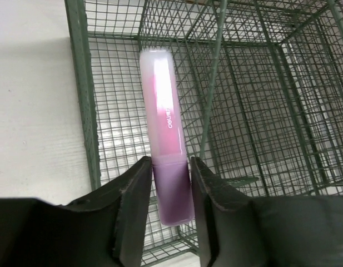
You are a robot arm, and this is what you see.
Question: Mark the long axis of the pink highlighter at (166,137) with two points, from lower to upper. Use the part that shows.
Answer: (179,224) and (154,49)

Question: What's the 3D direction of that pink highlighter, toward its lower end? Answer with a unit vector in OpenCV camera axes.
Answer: x=0.14, y=0.99, z=-0.09

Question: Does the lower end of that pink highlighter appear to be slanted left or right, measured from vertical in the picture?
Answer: right

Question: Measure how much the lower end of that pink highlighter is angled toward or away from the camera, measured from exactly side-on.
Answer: 5 degrees toward the camera

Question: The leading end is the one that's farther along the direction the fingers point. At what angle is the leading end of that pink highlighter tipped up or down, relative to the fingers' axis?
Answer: 35 degrees up

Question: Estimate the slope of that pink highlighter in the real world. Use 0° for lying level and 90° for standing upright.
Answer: 7 degrees

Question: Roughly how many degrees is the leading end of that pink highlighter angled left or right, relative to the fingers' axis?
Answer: 10 degrees left

